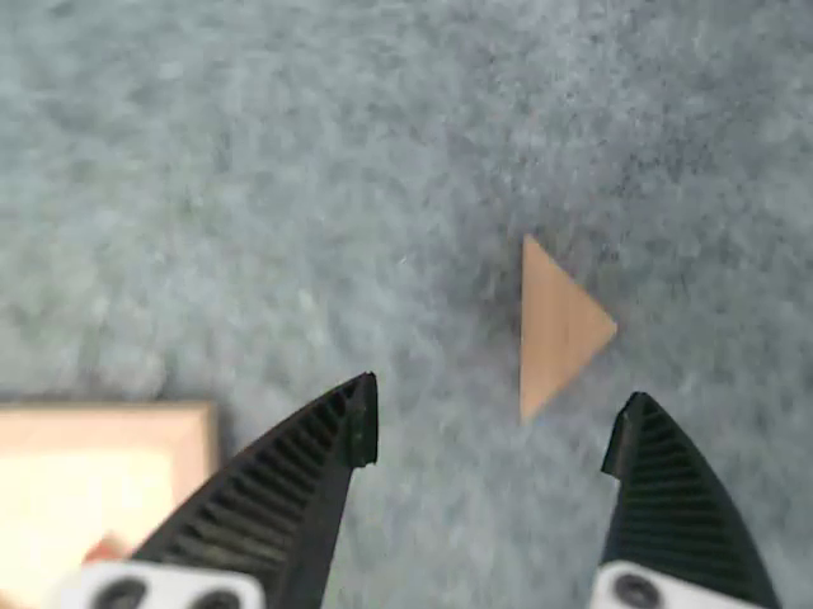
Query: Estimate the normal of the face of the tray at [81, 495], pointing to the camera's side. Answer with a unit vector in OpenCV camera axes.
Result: [0.01, 0.13, -0.99]
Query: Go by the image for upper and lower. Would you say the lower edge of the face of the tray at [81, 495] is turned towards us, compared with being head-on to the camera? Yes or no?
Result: no
